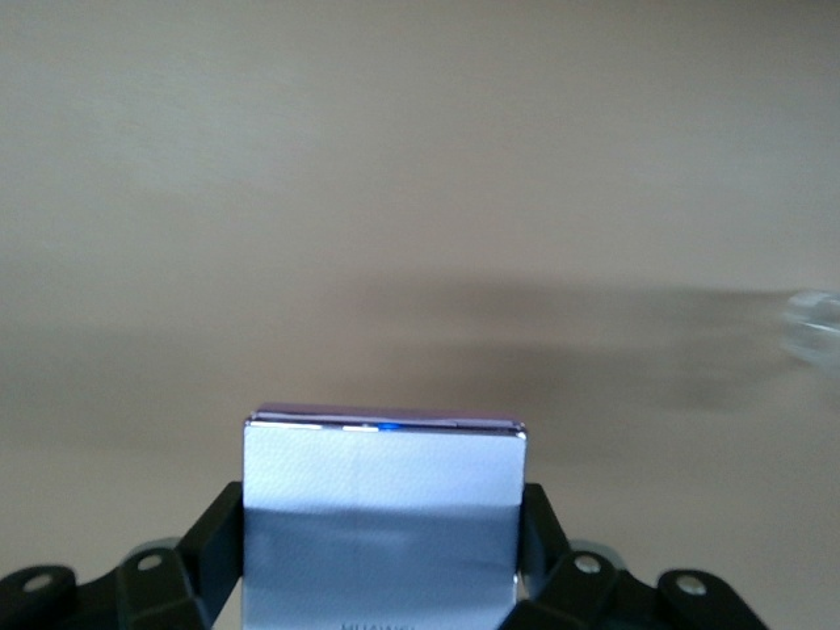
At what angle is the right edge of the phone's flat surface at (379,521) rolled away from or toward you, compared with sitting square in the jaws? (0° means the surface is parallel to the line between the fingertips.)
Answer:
1 deg toward me
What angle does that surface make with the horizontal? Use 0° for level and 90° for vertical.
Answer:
9 deg
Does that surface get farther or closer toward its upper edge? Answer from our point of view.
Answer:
Closer
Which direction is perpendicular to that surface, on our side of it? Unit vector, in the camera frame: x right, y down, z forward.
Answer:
(-0.01, 0.09, -1.00)
